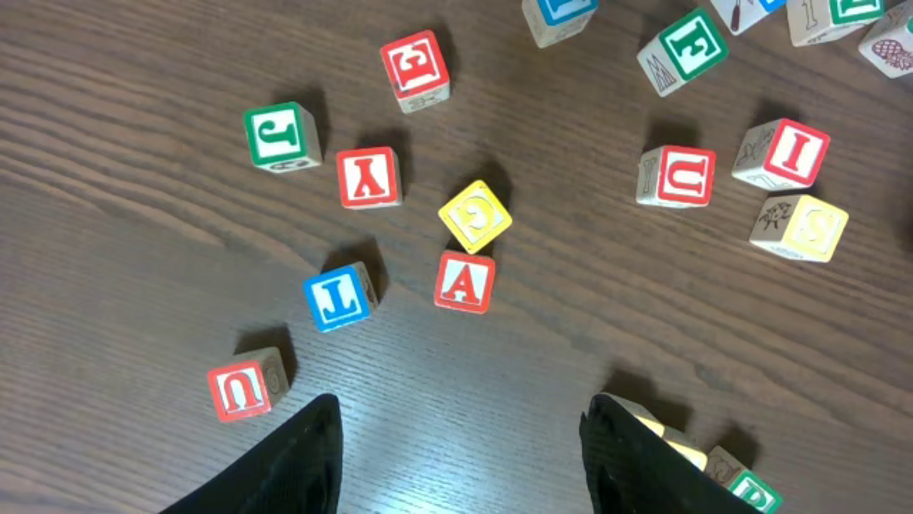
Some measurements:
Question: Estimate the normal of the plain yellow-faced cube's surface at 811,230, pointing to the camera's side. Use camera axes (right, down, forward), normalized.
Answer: (0.00, 0.07, -1.00)

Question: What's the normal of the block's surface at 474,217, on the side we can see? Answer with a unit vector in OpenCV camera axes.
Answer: (0.02, 0.08, -1.00)

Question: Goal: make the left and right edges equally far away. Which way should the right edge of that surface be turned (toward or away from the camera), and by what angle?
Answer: turn it 3° toward the camera

